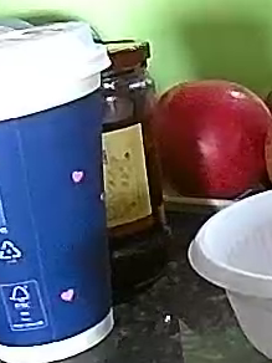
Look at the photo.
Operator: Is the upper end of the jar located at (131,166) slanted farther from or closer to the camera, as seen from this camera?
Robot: Closer
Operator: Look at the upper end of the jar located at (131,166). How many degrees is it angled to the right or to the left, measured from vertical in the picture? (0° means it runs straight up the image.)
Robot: Left by 3°
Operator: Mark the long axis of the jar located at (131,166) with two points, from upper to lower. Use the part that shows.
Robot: (126,42) and (139,290)
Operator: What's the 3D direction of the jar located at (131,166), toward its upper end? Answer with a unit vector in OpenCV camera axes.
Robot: [-0.08, -0.98, -0.18]
